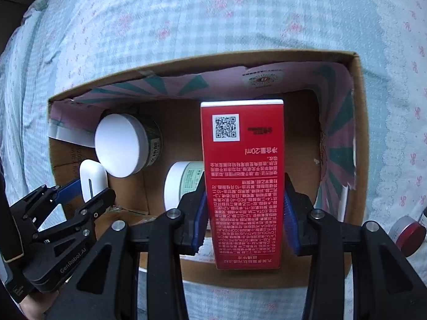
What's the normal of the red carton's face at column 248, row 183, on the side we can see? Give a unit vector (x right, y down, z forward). x=-0.18, y=0.27, z=-0.94
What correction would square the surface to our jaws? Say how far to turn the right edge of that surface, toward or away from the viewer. Turn it away from the viewer by 2°
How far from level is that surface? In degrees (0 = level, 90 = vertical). 7°
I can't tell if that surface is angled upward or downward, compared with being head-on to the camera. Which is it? Downward
